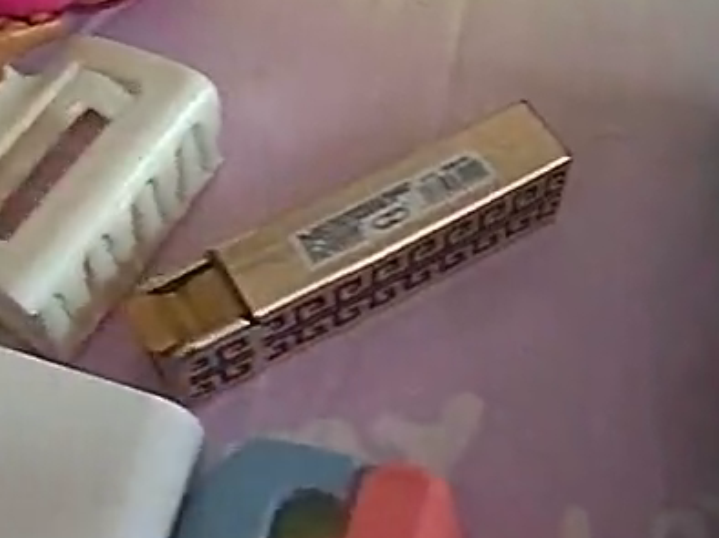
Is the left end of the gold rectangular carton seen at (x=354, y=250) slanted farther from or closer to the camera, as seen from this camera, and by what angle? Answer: 16 deg closer
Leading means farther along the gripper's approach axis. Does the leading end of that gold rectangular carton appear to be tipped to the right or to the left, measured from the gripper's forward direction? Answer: right
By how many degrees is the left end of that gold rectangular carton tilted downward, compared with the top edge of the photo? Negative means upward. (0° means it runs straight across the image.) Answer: 27
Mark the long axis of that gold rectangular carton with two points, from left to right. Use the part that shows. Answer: (x=142, y=354) and (x=563, y=141)
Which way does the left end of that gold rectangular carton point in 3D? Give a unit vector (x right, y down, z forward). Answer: (-0.86, 0.44, -0.26)
